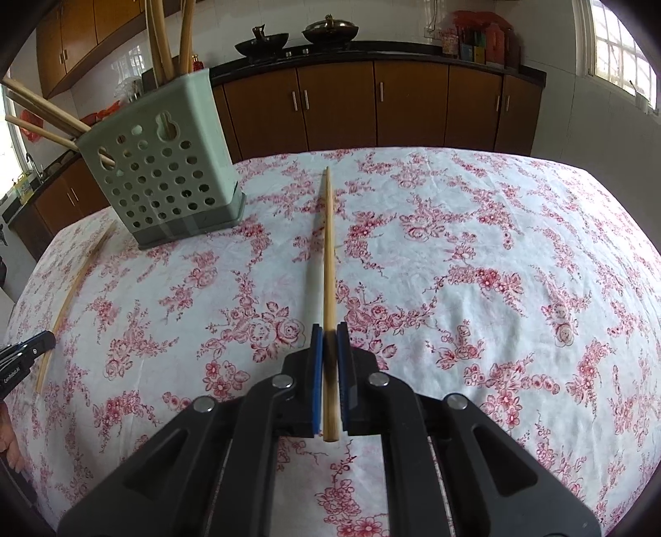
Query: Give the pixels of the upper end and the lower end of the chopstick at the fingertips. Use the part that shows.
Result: [328, 167] and [331, 441]
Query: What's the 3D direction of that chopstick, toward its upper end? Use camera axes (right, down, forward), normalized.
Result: x=-0.01, y=-0.72, z=0.69
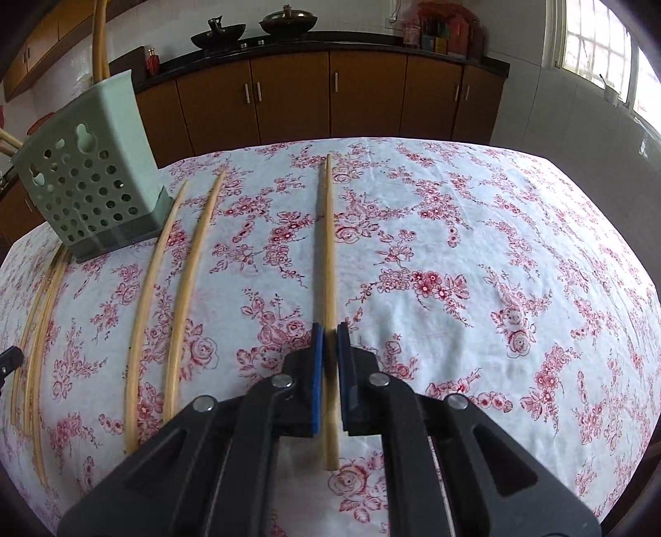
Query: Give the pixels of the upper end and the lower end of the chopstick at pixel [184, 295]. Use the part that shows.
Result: [222, 170] and [170, 425]
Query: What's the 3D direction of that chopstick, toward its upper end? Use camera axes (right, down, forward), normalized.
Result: x=-0.15, y=-0.76, z=0.63
